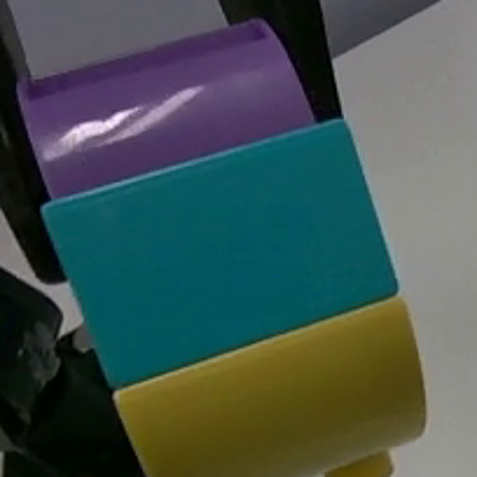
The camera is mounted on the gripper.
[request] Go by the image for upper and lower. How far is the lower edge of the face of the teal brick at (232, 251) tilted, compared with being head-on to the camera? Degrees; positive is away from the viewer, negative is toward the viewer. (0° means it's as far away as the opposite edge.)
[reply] 0
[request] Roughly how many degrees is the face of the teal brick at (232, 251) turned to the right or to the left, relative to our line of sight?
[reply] 2 deg right
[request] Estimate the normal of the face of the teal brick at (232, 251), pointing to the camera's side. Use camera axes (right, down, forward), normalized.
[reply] (0.04, -0.02, -1.00)
